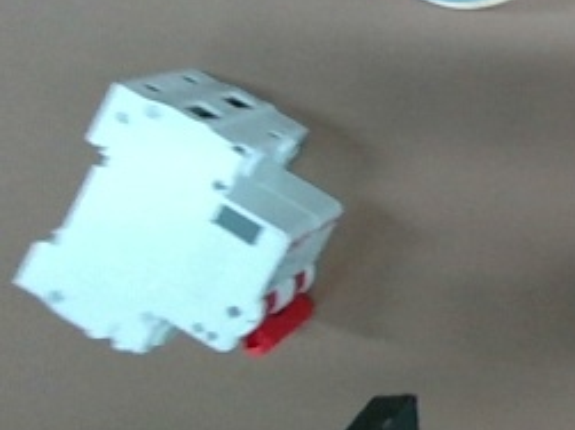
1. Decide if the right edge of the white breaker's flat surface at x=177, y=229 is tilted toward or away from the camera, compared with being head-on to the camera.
Toward.
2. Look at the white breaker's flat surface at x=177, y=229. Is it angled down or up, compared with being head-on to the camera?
Down.
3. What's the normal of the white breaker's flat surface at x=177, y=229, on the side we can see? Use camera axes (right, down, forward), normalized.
(-0.46, 0.27, -0.84)
